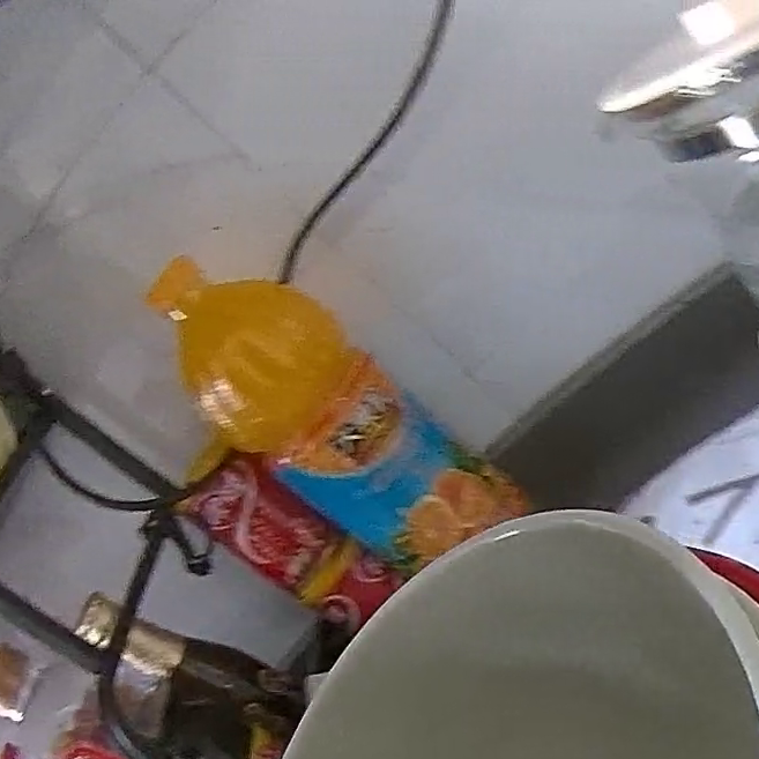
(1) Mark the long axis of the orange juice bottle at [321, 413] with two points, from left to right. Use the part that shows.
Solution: [162, 271] and [490, 556]
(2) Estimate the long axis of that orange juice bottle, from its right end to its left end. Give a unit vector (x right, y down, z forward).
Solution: [-0.74, -0.66, -0.12]
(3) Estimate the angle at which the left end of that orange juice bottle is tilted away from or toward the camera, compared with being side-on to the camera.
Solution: Toward by 6 deg.
